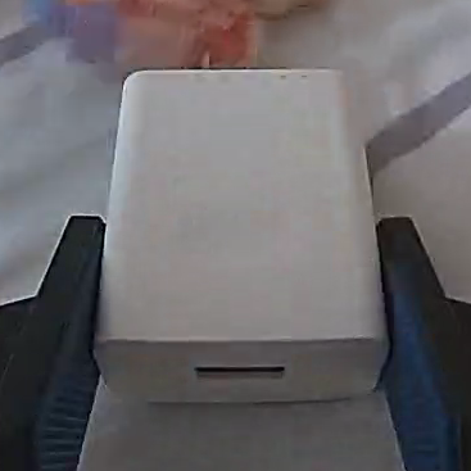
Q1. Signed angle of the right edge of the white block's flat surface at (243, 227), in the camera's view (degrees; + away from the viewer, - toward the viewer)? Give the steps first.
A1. Normal (right, down, forward): x=-0.03, y=-0.55, z=-0.83
Result: -1

